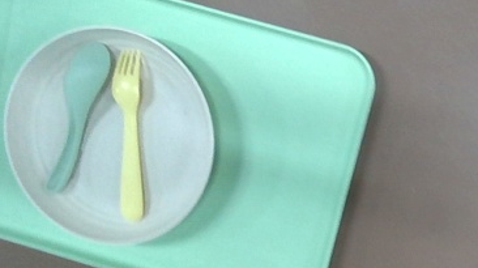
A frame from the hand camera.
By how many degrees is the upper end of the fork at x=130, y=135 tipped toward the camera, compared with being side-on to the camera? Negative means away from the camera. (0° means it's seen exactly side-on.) 7
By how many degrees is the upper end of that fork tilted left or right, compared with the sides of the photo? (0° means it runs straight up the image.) left by 2°
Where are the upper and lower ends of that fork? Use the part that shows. x=126, y=49 and x=133, y=220
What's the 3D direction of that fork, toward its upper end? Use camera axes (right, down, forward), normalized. (0.00, -0.99, -0.11)
